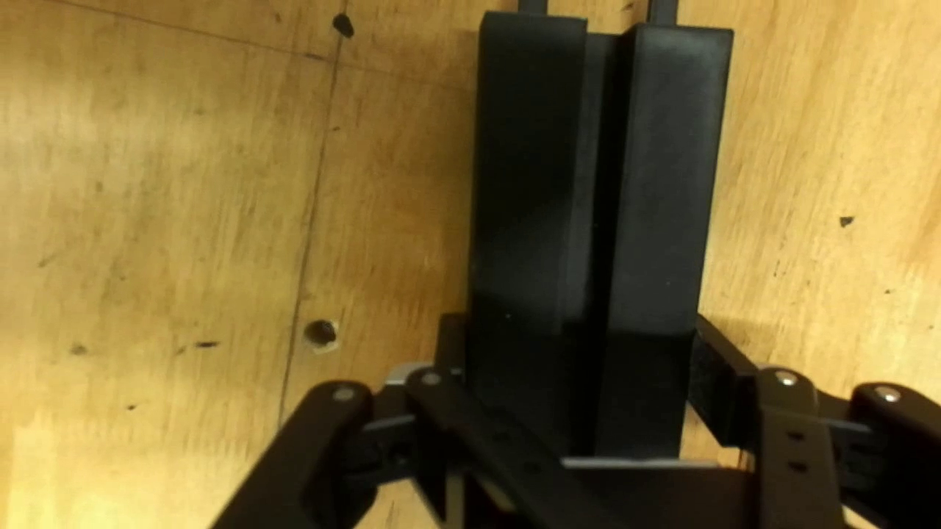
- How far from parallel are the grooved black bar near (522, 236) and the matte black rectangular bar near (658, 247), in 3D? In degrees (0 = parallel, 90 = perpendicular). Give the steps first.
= Ends: upper (531, 11); lower (513, 450)
Axis, lower to upper (right, down, forward): x=0.02, y=-0.98, z=-0.21
Other ends: upper (678, 22); lower (639, 462)
Other axis, lower to upper: x=0.01, y=-0.98, z=-0.21
Result: 1°.
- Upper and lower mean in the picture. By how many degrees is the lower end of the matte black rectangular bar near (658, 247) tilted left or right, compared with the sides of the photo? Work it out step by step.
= Ends: lower (639, 462); upper (678, 22)
Result: Left by 5°.
